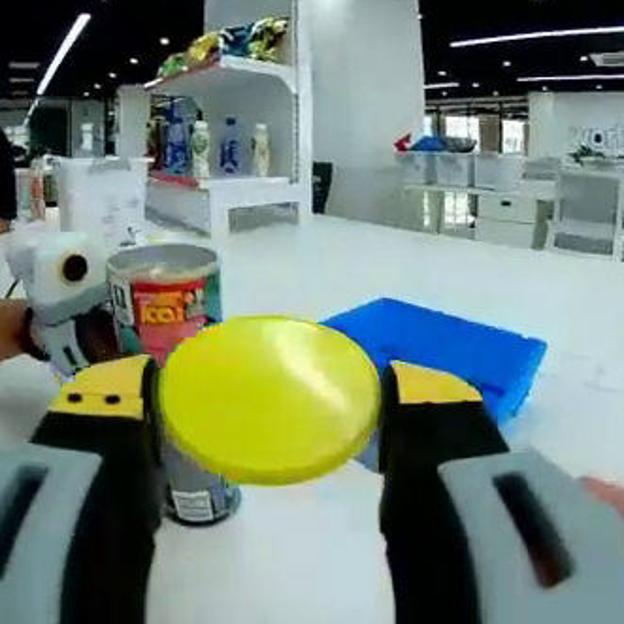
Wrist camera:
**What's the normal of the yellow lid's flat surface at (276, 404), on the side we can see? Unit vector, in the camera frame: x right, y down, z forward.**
(0.04, -0.66, -0.75)

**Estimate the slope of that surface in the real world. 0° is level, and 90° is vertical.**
25 deg

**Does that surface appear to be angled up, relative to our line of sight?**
yep

